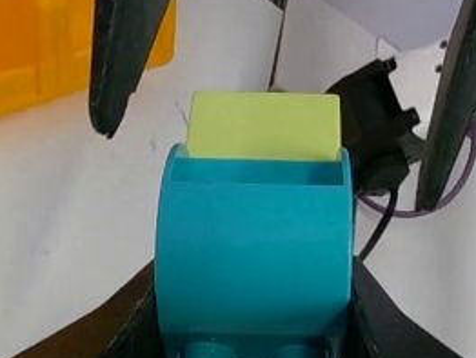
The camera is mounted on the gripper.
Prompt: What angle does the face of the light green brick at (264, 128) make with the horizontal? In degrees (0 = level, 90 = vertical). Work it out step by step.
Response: Normal (right, down, forward): x=-0.08, y=-0.56, z=-0.83
Up: x=0.57, y=-0.47, z=-0.68
Result: 39°

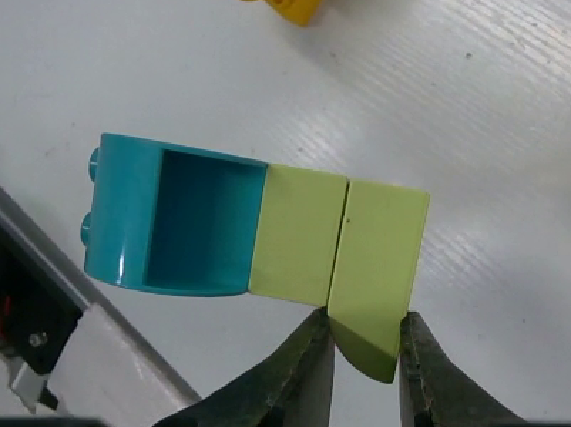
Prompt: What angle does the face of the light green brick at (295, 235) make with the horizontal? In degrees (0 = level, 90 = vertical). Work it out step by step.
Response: Normal (right, down, forward): x=-0.13, y=0.00, z=-0.99
Up: x=-0.56, y=0.06, z=-0.82
Result: 27°

